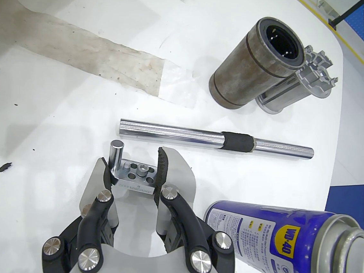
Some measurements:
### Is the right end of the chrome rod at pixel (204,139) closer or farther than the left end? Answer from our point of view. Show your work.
Ends: right (314,154); left (119,128)
Axis, left to right (right, down, forward): [0.95, 0.12, 0.29]
Result: farther

